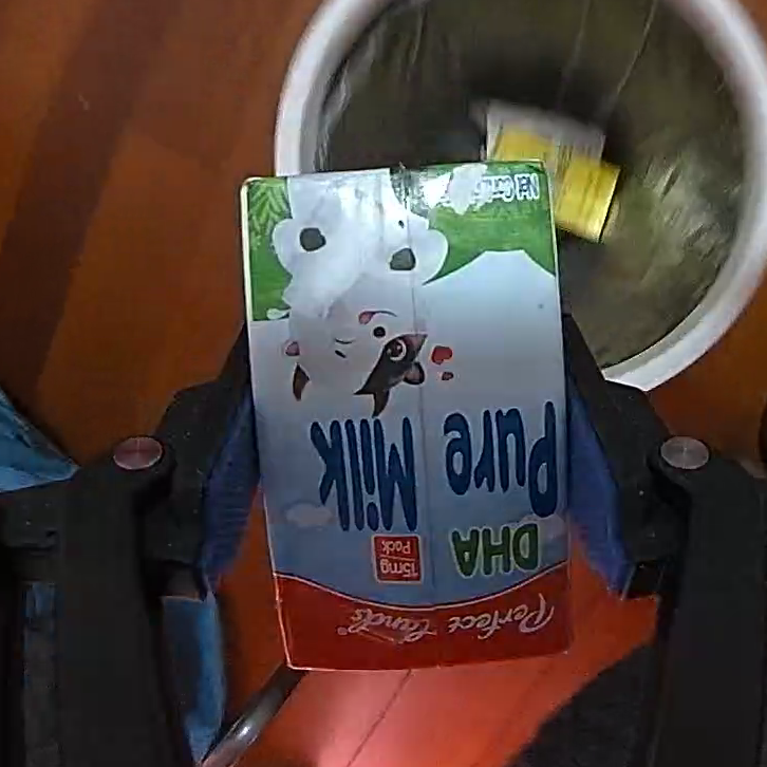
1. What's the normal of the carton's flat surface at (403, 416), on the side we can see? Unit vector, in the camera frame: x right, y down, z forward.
x=-0.04, y=0.13, z=-0.99
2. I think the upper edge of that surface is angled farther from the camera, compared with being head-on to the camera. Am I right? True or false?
false
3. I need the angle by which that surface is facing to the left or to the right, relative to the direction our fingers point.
left by 1 deg
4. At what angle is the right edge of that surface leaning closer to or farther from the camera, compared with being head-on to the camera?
closer by 1 deg
